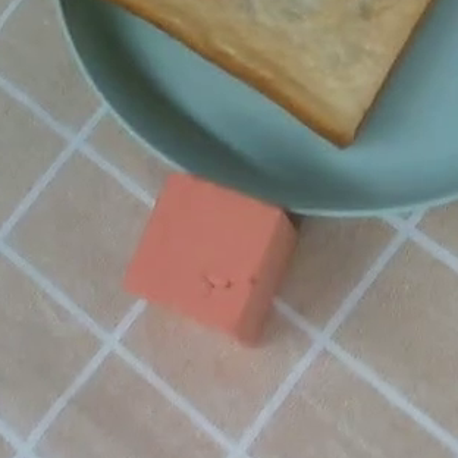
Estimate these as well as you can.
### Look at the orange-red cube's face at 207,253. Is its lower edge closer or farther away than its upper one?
Closer

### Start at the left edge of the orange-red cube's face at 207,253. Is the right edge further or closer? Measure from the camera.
Closer

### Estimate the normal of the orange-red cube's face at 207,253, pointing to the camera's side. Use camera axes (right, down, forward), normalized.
(-0.18, -0.21, -0.96)

